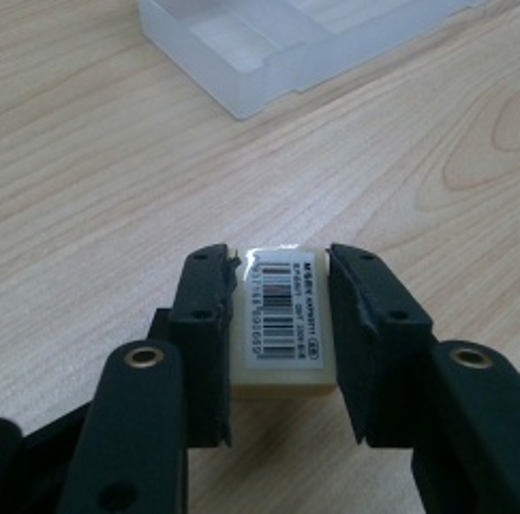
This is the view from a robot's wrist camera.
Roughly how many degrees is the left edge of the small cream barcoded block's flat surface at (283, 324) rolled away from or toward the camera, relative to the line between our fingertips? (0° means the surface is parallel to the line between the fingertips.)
Away by 1°.
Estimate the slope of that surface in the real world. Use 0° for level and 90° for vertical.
3°.
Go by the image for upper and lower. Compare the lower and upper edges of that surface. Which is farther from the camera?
Upper.
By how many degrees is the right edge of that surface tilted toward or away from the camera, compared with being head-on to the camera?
Away by 5°.
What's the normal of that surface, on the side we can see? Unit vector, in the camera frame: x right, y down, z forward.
x=0.03, y=-0.55, z=-0.84
